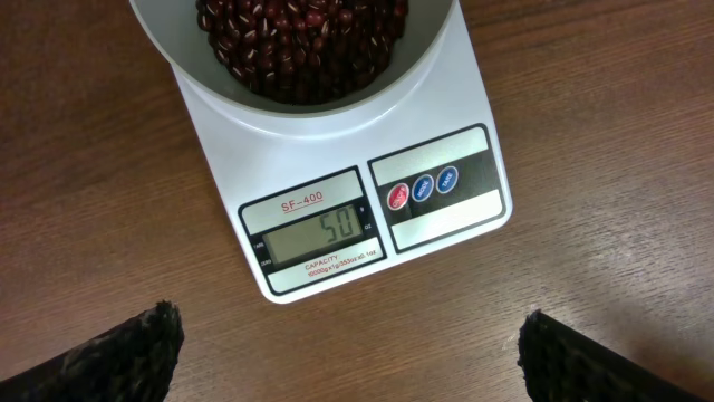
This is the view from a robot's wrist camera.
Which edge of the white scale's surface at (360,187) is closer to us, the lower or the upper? The upper edge
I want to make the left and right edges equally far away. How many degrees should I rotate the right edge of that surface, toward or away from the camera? Turn it toward the camera by 7 degrees
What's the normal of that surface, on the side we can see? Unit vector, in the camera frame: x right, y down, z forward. [0.11, 0.18, -0.98]
